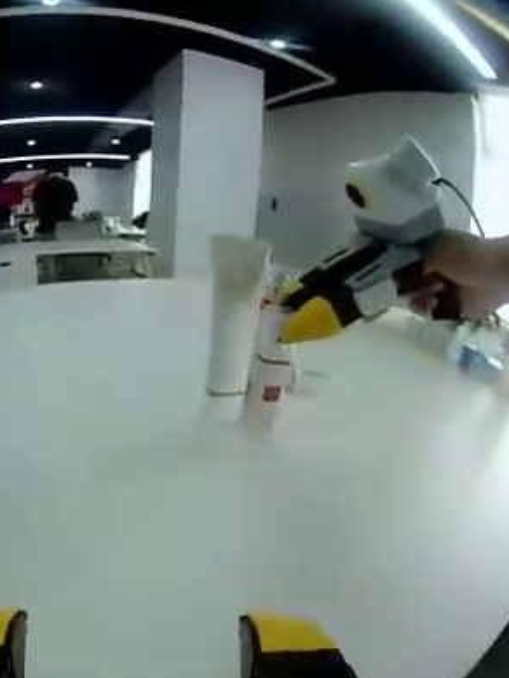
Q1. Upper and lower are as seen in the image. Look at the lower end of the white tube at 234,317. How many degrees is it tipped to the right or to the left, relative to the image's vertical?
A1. 6 degrees left

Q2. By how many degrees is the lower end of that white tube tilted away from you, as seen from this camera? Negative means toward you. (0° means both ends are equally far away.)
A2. 12

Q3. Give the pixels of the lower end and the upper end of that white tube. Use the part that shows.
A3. 225,397 and 241,237

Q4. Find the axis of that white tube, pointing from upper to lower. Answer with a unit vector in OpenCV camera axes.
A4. (-0.14, 0.96, 0.25)

